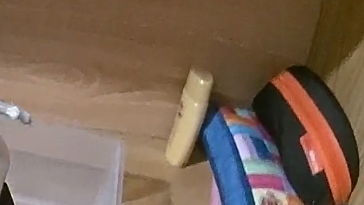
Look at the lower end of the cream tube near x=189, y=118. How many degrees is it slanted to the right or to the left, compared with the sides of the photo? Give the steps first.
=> Ends: lower x=173, y=167; upper x=202, y=69
Result: 17° left
